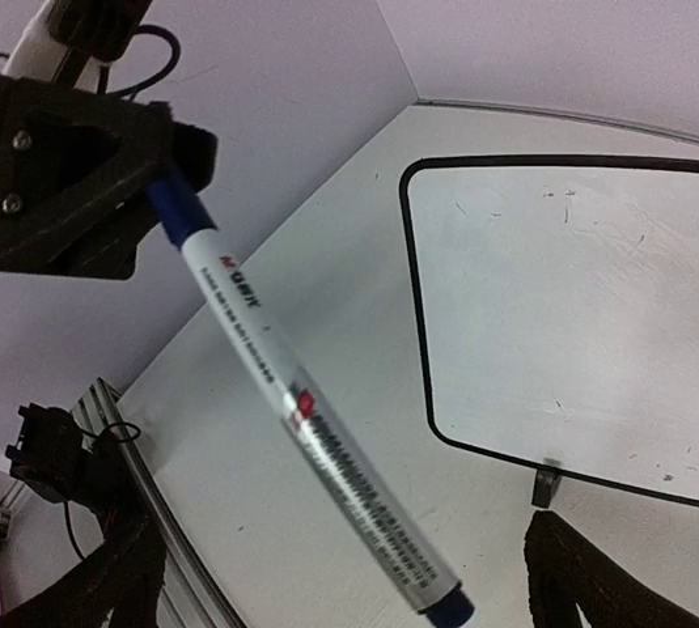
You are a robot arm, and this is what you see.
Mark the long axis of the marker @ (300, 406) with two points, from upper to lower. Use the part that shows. (158, 174) and (460, 626)
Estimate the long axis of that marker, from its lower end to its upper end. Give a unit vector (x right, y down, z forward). [-0.57, -0.78, 0.26]
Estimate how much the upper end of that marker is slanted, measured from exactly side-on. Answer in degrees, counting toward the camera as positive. -13
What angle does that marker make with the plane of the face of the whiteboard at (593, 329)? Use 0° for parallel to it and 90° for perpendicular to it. 11°
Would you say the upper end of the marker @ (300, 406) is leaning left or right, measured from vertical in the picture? Left
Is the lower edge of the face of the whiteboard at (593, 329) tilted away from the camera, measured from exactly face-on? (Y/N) Y
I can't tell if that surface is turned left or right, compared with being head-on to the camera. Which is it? Left
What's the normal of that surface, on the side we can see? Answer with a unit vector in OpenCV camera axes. [-0.58, 0.44, -0.68]
